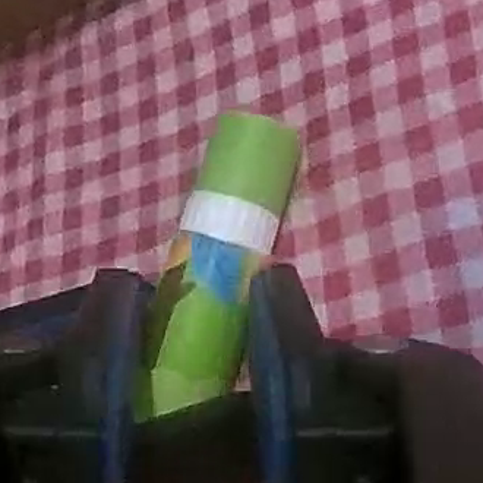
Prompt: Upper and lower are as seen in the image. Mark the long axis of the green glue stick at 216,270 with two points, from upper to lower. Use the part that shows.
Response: 260,115 and 170,424

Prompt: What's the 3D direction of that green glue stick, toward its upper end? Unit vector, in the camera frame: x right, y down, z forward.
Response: x=0.21, y=-0.76, z=0.61

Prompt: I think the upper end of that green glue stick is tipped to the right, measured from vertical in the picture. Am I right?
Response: yes

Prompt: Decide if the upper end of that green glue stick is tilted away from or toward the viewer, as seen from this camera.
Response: away from the viewer

